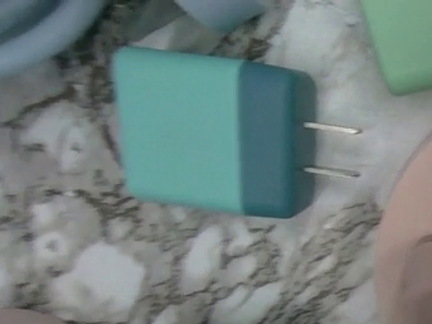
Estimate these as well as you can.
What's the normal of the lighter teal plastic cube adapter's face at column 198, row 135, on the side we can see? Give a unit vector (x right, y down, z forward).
x=-0.42, y=0.12, z=-0.90
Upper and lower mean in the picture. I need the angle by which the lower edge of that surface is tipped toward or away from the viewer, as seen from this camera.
Away by 5 degrees
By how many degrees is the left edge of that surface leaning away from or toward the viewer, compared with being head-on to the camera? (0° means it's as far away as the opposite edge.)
Away by 26 degrees
